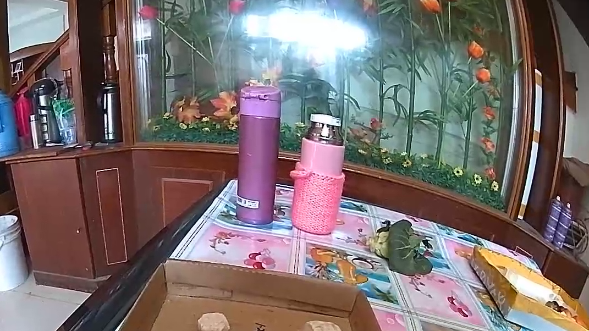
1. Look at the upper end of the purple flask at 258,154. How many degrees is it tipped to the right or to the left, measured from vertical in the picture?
right by 3°
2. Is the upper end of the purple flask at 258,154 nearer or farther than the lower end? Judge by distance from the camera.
nearer
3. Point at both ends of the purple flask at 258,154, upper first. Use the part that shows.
260,84 and 253,225
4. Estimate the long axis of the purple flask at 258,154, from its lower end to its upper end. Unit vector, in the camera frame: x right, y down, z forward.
[0.12, -0.98, -0.17]
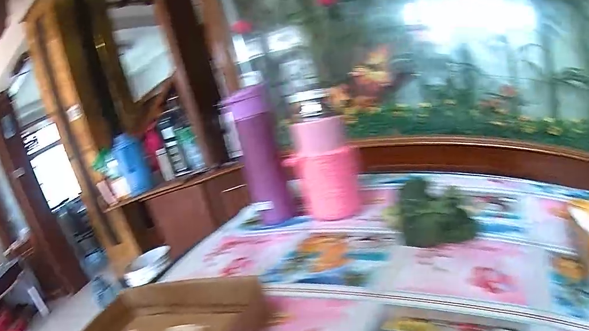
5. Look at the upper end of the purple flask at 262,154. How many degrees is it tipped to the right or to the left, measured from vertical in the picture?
left by 15°
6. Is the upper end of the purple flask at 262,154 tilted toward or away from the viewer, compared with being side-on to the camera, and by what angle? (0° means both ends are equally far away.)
toward by 6°
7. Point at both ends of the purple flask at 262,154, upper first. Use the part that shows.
244,87 and 279,223
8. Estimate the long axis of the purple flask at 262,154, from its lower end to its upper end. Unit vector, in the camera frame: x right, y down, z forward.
[-0.21, -0.96, -0.15]
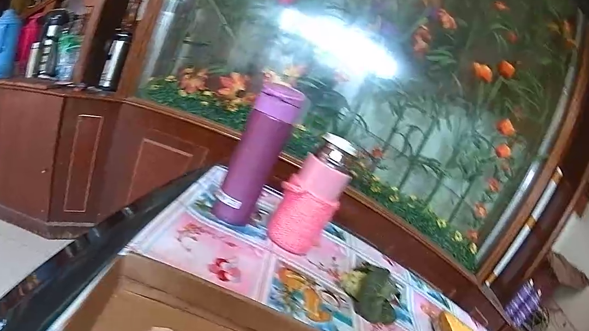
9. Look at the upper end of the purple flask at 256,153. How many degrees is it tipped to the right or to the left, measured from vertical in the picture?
right by 25°
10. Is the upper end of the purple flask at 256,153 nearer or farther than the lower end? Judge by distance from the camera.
nearer
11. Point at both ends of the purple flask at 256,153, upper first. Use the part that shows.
288,86 and 225,221
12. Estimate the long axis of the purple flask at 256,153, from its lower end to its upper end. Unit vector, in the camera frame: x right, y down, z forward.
[0.46, -0.87, -0.16]
